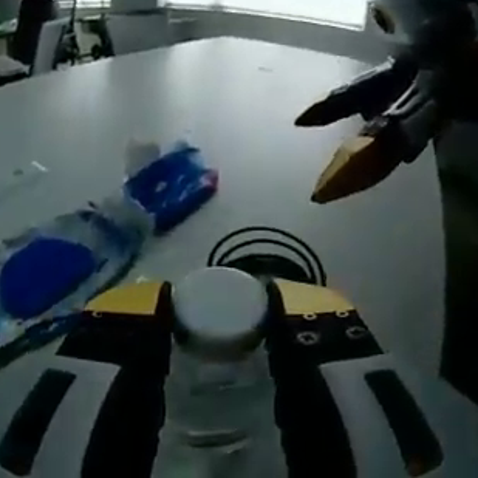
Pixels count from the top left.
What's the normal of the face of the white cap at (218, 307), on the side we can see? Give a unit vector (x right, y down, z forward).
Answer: (0.00, -0.73, -0.69)
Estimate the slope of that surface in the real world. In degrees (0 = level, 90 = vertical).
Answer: 2°.
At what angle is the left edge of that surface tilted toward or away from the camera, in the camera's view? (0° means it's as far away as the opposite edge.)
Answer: Away by 3°.
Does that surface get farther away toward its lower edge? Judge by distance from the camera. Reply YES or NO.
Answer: NO
